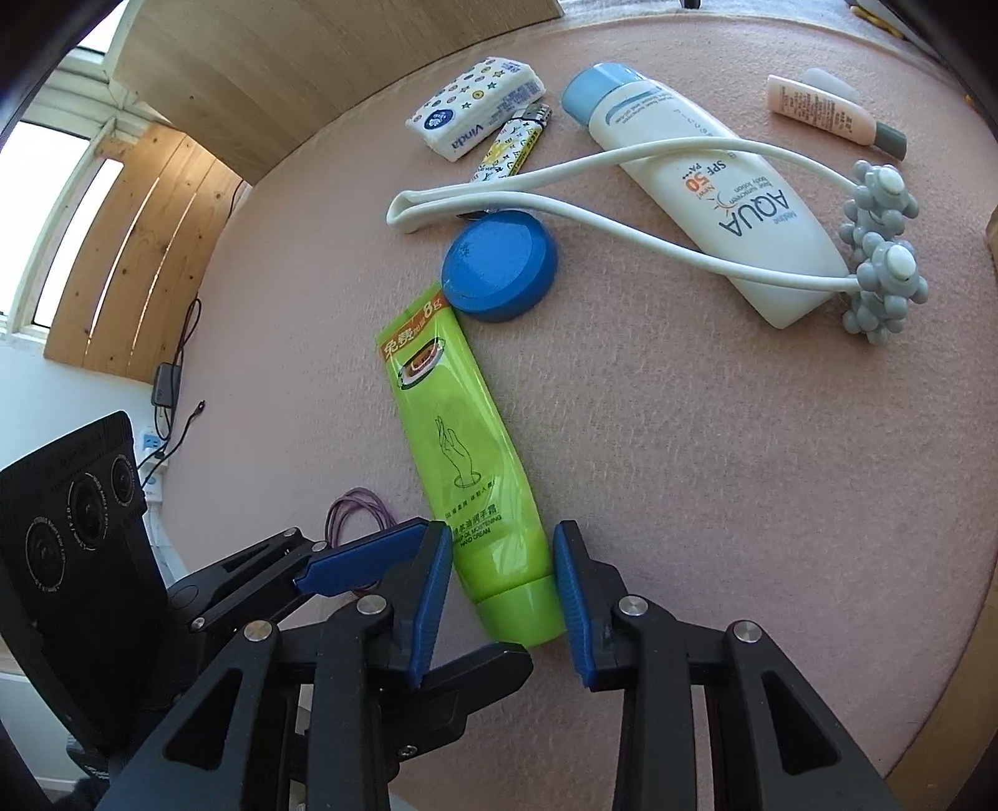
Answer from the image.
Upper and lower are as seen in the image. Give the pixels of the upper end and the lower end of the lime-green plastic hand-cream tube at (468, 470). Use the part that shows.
(410, 292) and (533, 646)
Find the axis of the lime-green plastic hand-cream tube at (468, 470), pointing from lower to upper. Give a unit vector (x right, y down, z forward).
x=-0.34, y=-0.82, z=0.47
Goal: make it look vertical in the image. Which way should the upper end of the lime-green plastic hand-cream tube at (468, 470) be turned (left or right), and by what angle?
turn it 19 deg right
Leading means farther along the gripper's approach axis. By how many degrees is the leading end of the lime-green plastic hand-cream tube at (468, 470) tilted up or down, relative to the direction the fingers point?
49 deg up
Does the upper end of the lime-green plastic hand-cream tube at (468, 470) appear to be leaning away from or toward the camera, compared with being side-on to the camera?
away from the camera
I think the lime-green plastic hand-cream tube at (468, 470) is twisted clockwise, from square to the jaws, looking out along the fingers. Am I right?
nope
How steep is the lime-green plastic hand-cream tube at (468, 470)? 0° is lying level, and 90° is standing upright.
4 deg
